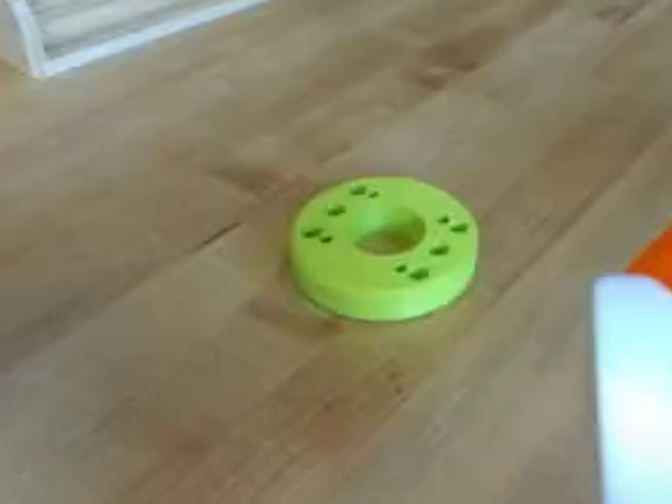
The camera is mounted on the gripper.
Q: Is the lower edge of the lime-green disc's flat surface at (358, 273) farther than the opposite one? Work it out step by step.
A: Normal (right, down, forward): x=-0.08, y=-0.72, z=-0.69
Result: no
